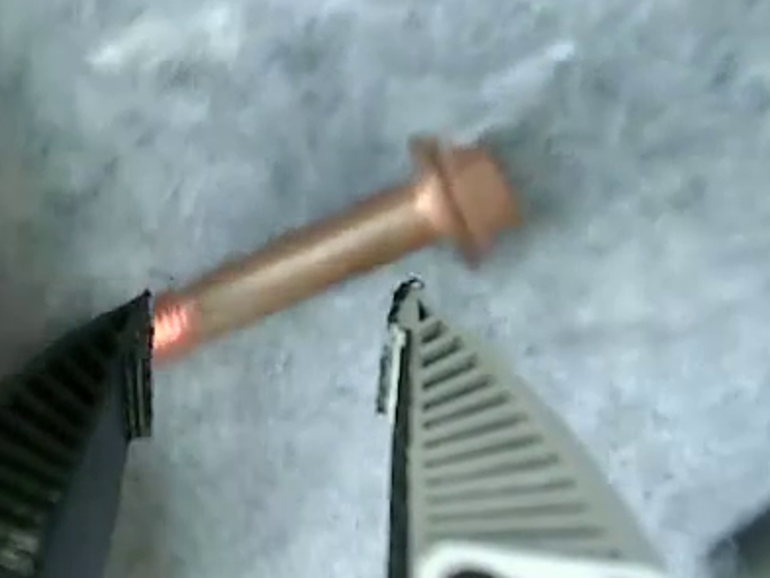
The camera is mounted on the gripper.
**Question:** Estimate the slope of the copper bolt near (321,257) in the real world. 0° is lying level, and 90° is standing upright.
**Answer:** 9 degrees

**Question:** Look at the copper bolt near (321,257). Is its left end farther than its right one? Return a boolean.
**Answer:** true

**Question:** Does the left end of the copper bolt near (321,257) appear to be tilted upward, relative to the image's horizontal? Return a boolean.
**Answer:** false

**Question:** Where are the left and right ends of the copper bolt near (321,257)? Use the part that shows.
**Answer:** (146,337) and (503,174)

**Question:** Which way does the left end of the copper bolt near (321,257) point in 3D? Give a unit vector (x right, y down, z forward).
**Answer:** (-0.88, 0.39, 0.27)

